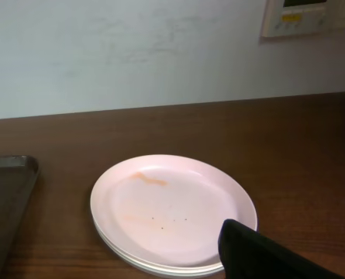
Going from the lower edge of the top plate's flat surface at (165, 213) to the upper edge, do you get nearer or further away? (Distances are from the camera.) further away
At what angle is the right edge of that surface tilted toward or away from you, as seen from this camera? 7° away
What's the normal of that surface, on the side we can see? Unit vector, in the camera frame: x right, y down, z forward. x=0.08, y=-0.86, z=-0.51
